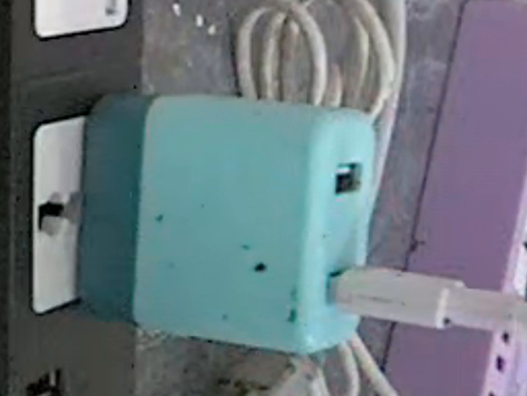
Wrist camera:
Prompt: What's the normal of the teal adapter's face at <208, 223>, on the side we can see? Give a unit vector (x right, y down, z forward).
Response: (-0.39, 0.15, -0.91)

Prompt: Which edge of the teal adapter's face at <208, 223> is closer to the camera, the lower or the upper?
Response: the upper edge

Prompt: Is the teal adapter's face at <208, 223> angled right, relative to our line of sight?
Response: no

